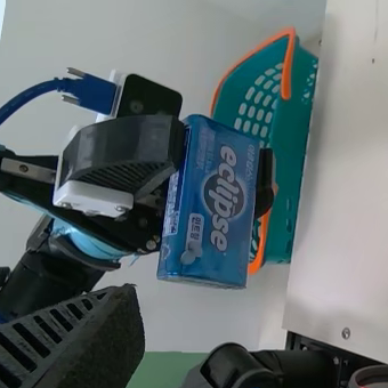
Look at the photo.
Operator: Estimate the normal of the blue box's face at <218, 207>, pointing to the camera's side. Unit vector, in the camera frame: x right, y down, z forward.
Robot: [0.44, -0.20, -0.87]
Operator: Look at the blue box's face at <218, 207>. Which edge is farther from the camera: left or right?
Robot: right
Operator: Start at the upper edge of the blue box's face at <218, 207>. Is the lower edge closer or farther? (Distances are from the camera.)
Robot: closer
